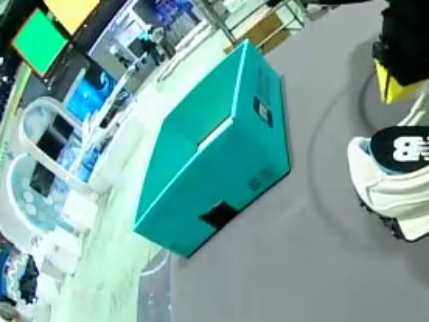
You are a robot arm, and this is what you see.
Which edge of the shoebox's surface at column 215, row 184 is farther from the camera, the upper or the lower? The lower edge.
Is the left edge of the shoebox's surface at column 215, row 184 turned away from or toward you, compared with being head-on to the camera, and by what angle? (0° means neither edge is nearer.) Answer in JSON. {"direction": "away", "degrees": 1}
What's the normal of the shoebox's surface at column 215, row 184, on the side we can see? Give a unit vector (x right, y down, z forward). [-0.03, 0.61, -0.79]
